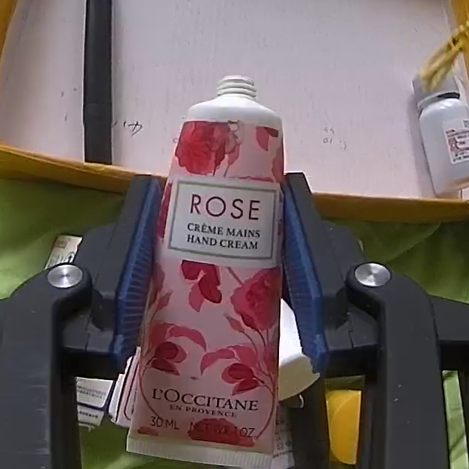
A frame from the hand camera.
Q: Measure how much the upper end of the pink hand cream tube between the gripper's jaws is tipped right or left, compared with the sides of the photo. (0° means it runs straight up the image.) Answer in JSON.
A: {"direction": "right", "degrees": 5}
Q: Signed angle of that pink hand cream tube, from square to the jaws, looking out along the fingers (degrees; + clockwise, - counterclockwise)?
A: 6
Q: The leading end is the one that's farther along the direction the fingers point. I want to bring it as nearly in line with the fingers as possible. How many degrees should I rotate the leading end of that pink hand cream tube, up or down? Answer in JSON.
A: {"turn": "down", "degrees": 50}
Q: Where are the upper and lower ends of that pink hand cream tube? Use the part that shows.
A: (235, 79) and (202, 461)
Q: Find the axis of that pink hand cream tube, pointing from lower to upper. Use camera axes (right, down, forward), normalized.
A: (0.07, -0.99, 0.09)
